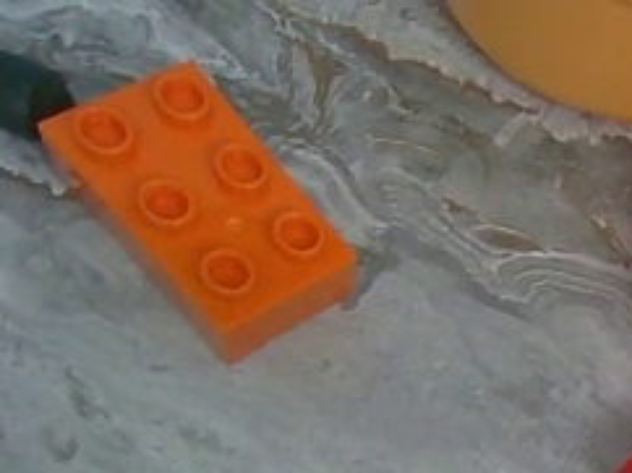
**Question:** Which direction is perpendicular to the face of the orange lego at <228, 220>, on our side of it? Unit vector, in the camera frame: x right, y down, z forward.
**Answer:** x=0.03, y=-0.43, z=-0.90

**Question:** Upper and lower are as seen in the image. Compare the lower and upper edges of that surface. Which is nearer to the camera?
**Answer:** lower

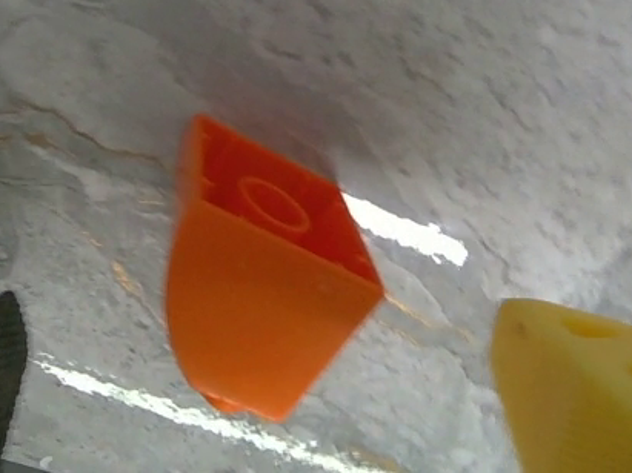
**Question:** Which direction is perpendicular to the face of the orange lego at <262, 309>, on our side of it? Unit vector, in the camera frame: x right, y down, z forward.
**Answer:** x=0.10, y=0.48, z=-0.87

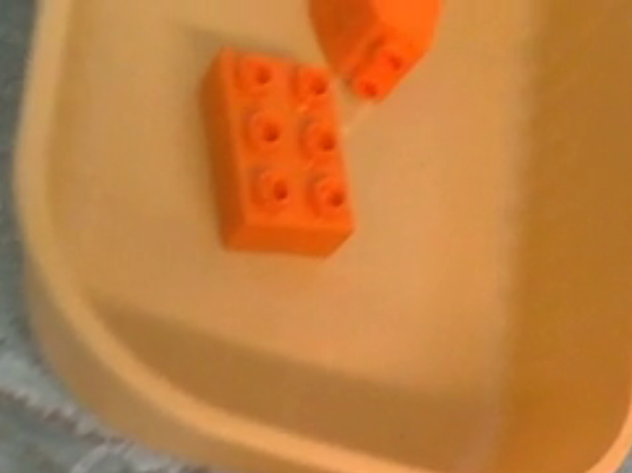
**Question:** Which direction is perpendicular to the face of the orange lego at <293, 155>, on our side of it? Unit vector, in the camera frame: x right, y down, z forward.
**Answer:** x=0.37, y=-0.41, z=-0.83

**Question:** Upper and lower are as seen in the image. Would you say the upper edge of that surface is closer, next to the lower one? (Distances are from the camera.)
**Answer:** no

